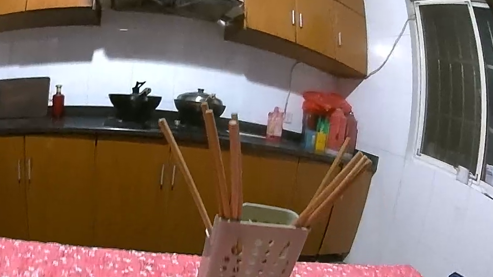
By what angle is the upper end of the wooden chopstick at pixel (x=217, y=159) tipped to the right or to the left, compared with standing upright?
19° left
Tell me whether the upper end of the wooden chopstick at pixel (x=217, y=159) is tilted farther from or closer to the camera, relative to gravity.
closer
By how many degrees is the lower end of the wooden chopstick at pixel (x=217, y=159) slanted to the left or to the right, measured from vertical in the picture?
11° right
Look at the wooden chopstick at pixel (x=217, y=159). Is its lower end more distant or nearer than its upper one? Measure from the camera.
more distant
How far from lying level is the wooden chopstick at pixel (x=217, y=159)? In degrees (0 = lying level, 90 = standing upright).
66°
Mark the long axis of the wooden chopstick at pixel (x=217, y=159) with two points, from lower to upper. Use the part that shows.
(x=226, y=218) and (x=205, y=102)
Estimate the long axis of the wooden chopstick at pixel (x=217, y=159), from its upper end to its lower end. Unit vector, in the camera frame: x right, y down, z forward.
[0.12, 0.93, 0.34]
